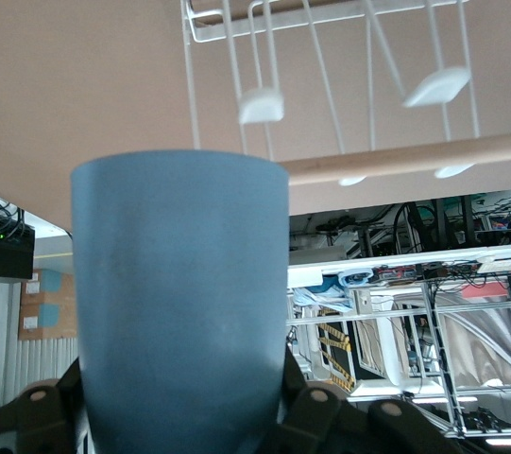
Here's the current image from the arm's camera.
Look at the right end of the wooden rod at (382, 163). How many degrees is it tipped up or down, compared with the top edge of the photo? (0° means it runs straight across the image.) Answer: Up by 7°.
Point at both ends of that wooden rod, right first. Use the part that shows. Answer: (510, 147) and (281, 175)
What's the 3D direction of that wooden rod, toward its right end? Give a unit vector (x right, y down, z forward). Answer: x=0.99, y=-0.11, z=0.01
